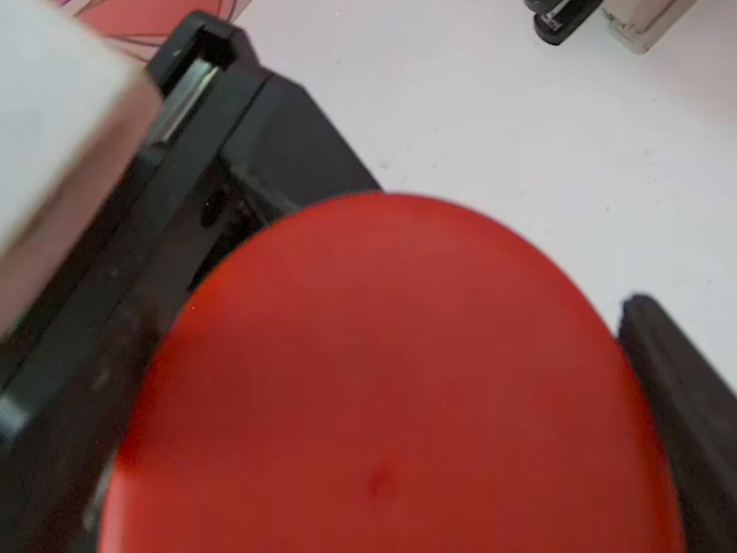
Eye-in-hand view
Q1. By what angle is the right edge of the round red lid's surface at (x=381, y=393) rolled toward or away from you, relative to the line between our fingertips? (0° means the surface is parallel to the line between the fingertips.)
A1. Toward me by 1 degree.

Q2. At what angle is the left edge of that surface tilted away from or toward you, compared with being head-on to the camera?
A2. Away from me by 2 degrees.

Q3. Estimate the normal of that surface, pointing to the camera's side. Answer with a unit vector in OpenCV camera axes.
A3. (-0.05, -0.21, -0.98)

